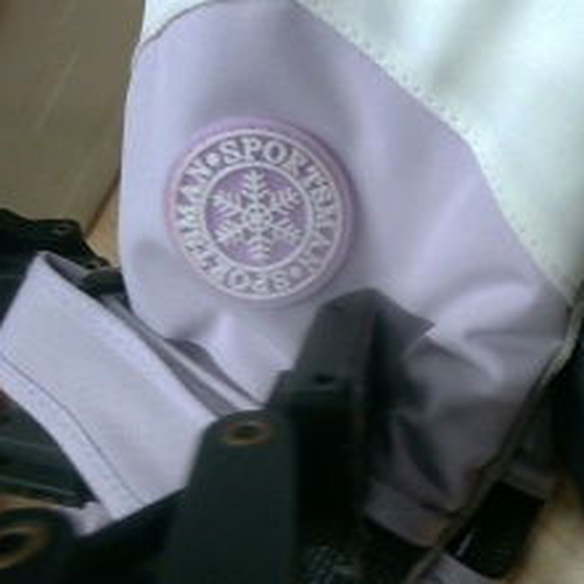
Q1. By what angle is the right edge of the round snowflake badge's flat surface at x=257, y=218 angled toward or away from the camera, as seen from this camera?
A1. 15° toward

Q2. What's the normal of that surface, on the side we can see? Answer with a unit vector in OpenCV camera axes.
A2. (-0.20, 0.21, -0.96)

